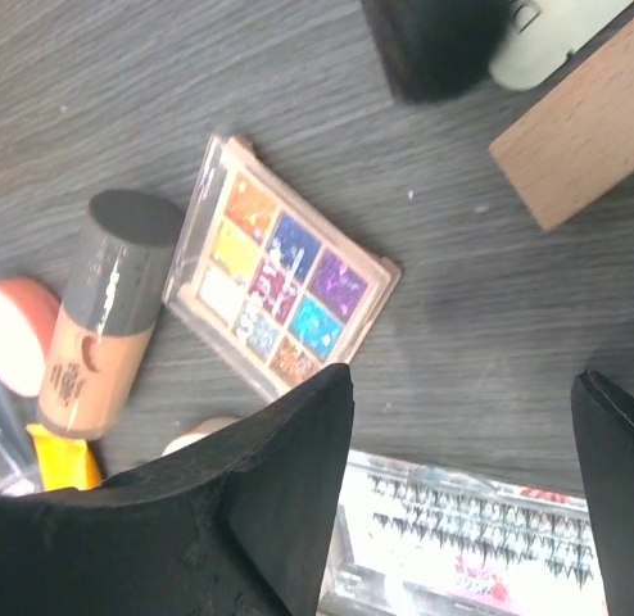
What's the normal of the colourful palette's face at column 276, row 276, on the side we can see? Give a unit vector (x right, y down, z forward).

x=-0.62, y=0.32, z=-0.71

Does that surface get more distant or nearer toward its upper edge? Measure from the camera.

Nearer

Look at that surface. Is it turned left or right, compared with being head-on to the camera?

Left

